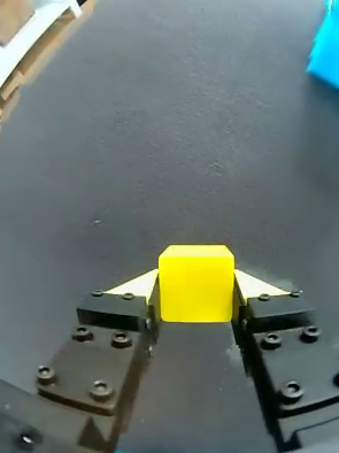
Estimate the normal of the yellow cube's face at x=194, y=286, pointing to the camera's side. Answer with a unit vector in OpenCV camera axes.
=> (-0.14, 0.03, -0.99)
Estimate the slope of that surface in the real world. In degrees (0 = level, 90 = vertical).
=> 2°.
